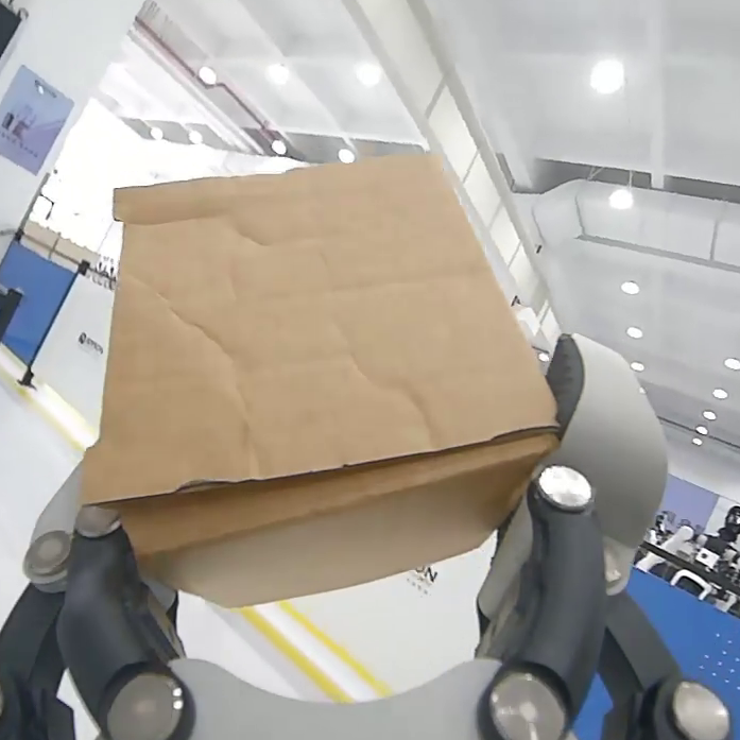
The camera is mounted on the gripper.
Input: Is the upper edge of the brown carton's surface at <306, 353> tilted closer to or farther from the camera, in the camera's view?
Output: farther from the camera
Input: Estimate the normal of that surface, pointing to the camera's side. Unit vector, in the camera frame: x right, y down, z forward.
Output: (0.02, -0.51, -0.86)
